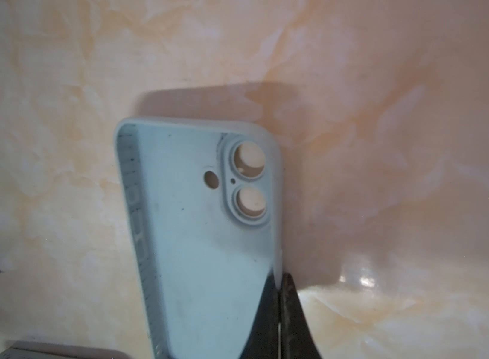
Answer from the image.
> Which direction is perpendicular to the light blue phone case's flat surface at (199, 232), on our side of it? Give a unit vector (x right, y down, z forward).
x=-0.39, y=0.30, z=-0.87
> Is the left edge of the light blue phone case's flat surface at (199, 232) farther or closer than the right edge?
farther
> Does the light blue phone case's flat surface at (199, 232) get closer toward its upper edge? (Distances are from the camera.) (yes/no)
yes
